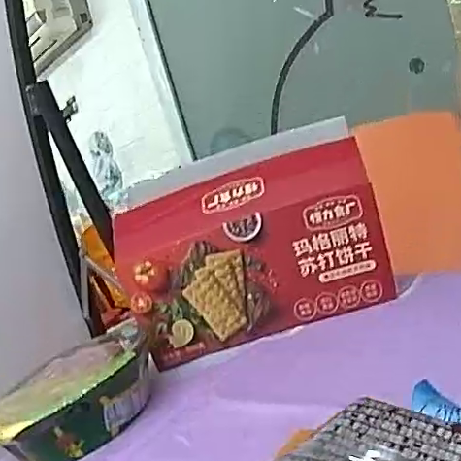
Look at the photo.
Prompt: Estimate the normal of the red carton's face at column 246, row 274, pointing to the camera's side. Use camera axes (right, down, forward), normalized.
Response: (-0.14, 0.15, -0.98)

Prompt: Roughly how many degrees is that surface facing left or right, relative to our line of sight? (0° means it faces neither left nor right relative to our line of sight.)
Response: Left by 6 degrees.

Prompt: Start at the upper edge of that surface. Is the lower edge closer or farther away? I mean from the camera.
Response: Farther away.

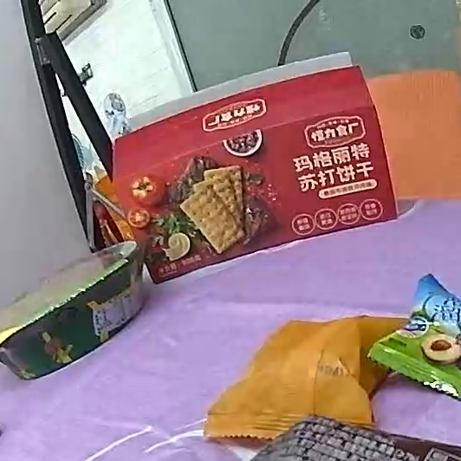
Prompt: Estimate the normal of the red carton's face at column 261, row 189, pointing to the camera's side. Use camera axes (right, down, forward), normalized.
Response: (-0.14, 0.22, -0.96)

